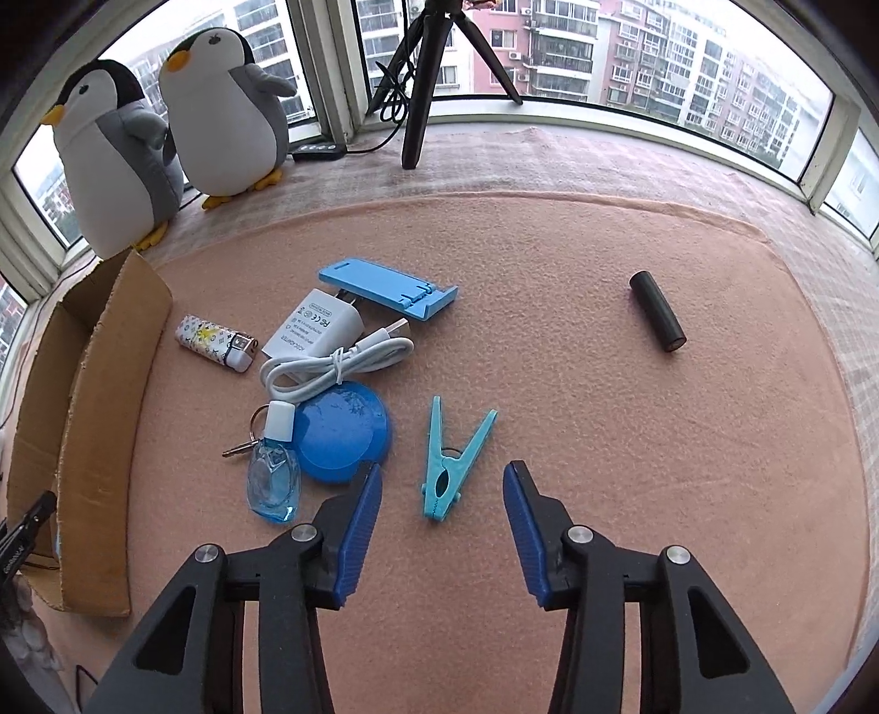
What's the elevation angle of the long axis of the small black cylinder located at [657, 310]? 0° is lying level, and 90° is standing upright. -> 1 degree
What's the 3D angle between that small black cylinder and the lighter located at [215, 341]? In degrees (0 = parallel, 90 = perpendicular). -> 60 degrees
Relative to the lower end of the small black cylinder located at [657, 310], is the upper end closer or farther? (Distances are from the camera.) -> Farther
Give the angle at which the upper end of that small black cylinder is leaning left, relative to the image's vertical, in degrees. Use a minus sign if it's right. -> 28
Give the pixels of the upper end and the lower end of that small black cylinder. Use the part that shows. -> [637, 273] and [676, 349]
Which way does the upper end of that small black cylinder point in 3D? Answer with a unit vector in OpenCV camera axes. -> x=-0.16, y=-0.86, z=0.48
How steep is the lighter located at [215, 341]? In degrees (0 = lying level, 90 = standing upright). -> 1 degree
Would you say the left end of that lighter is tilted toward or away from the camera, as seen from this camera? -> Away from the camera
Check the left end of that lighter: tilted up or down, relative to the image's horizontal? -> Up
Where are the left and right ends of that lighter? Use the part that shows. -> [178, 325] and [253, 358]
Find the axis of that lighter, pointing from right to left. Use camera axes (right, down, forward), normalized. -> x=-0.93, y=-0.29, z=0.22
